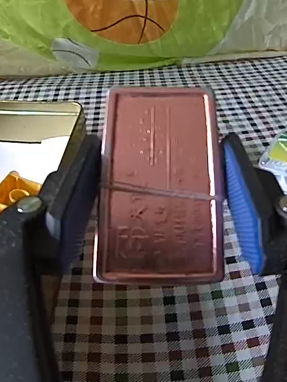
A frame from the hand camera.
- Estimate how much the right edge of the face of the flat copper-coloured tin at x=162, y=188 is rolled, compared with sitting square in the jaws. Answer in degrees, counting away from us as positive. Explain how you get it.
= Normal (right, down, forward): (-0.05, -0.25, -0.97)
Line between the fingertips: (1.00, 0.01, -0.03)
Result: -1
